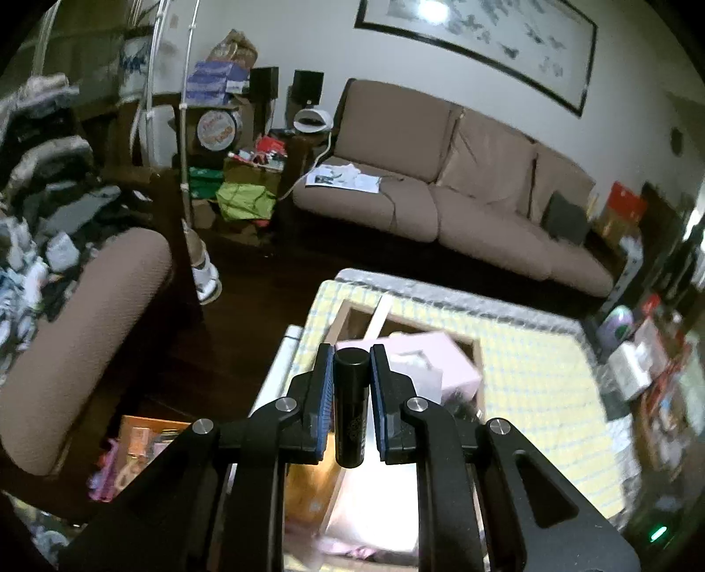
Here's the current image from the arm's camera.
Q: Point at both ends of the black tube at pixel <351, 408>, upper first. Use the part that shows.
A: <352, 348> and <349, 468>
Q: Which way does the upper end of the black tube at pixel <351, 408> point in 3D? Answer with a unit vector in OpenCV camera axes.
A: x=0.02, y=-0.96, z=-0.27
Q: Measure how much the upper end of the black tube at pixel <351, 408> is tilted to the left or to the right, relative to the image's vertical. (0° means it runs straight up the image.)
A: To the right by 2 degrees
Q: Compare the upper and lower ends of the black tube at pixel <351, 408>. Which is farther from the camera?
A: The lower end
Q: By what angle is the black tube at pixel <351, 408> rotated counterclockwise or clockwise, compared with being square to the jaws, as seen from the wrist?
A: Clockwise by 1 degree
